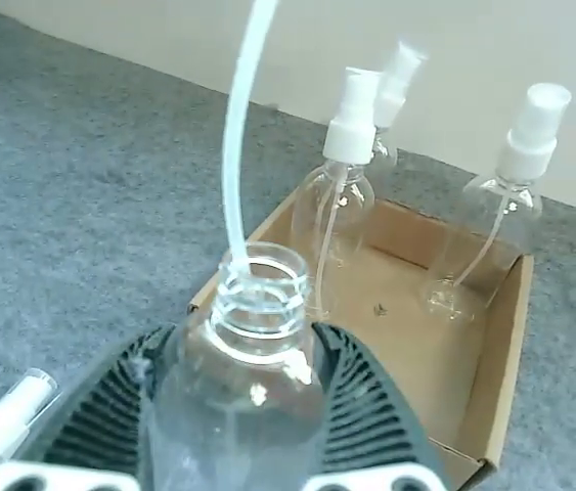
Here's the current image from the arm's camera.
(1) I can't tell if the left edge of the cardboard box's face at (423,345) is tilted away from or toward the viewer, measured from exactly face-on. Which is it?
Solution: Toward.
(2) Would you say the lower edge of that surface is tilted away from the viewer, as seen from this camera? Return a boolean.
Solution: False
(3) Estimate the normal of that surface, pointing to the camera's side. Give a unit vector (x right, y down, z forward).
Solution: [0.13, -0.73, -0.67]
